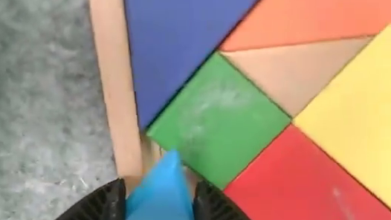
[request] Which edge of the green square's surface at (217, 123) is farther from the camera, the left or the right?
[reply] the right edge
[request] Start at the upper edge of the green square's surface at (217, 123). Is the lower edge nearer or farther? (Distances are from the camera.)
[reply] farther
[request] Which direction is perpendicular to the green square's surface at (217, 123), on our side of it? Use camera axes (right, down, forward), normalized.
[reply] (0.13, 0.31, -0.94)
